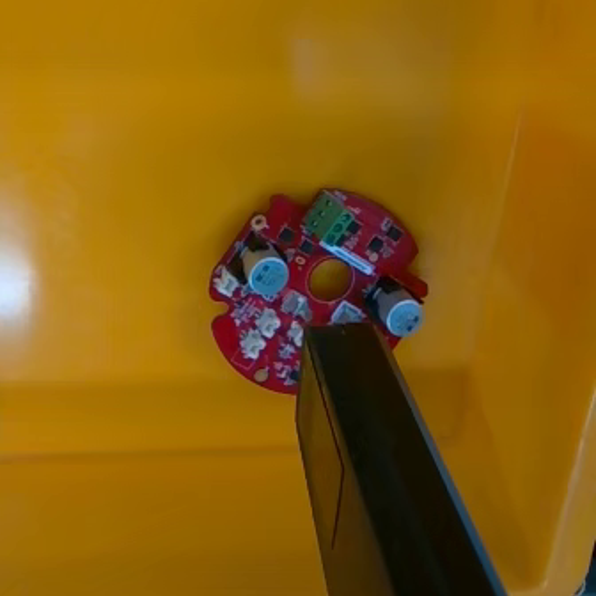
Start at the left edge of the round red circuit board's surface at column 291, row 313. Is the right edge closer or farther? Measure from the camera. farther
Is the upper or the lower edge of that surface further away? lower
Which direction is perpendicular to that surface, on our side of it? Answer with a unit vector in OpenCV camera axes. [0.35, 0.49, -0.80]
